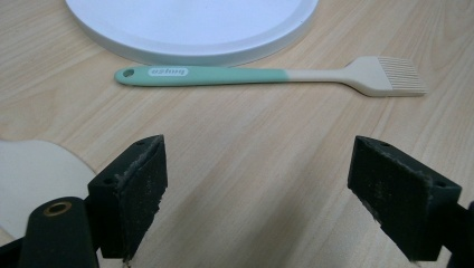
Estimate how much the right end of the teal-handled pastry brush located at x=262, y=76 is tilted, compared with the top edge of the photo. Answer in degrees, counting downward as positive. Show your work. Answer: Ends: right x=429, y=75; left x=114, y=77
Result: 0
